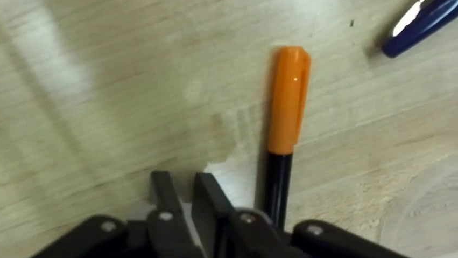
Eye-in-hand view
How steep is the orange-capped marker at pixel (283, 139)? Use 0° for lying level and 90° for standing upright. 0 degrees
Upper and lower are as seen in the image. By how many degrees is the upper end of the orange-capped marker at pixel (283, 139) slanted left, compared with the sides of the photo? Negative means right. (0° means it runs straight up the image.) -8
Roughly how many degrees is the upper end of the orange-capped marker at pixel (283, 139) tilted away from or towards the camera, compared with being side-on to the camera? towards the camera by 17 degrees
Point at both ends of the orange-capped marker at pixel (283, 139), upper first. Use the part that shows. (295, 47) and (271, 227)
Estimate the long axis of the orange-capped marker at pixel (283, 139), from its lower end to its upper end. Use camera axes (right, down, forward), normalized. (0.07, -0.96, -0.27)
